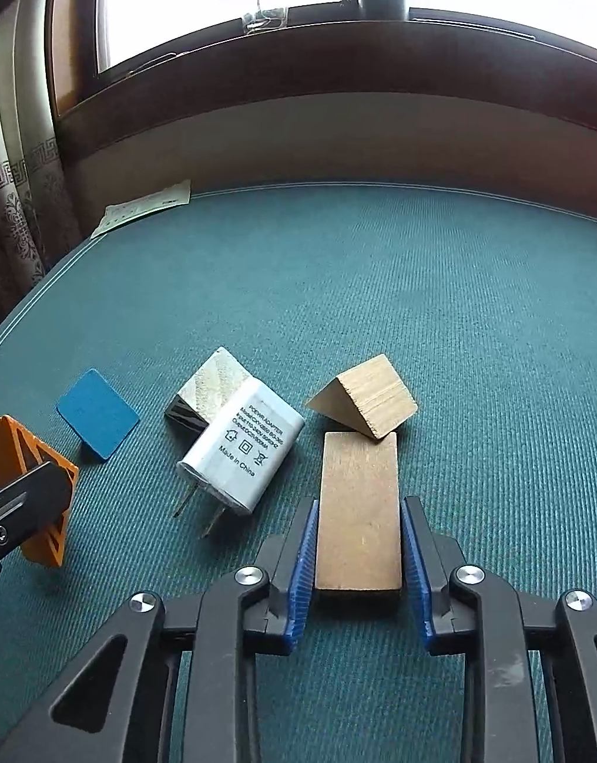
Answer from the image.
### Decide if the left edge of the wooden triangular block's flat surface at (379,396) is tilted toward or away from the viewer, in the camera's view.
toward

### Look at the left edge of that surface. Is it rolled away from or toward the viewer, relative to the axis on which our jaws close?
toward

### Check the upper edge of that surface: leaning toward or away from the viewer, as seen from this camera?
away

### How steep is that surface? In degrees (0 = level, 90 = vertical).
35 degrees

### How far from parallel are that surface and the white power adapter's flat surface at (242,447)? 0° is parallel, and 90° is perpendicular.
8 degrees

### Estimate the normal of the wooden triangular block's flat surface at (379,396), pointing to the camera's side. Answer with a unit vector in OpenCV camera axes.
(0.42, -0.46, -0.78)

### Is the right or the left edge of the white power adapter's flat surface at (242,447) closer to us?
left

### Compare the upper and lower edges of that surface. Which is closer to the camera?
lower

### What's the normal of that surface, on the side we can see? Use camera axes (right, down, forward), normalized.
(0.47, -0.34, -0.82)

